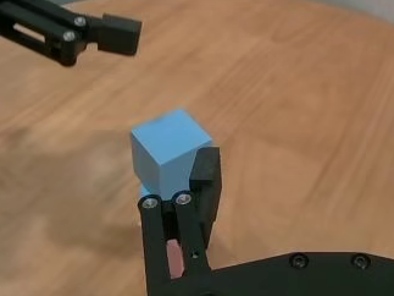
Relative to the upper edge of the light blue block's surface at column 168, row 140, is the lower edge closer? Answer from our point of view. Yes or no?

yes

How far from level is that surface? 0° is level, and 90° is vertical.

2°

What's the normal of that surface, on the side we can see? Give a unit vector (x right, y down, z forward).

(-0.06, -0.71, -0.70)

